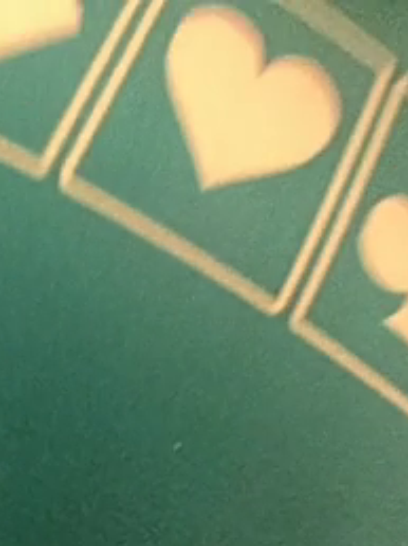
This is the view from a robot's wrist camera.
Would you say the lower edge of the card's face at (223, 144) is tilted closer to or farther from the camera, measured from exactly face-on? Closer to the camera.
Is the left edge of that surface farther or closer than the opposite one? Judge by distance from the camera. Closer.
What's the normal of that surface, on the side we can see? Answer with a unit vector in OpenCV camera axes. (0.34, -0.07, -0.94)
